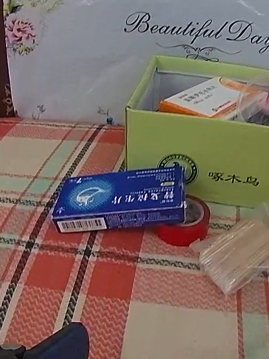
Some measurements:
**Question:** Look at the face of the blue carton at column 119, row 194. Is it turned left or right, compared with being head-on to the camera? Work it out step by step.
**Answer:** Normal (right, down, forward): (-0.19, -0.80, -0.57)
Result: left

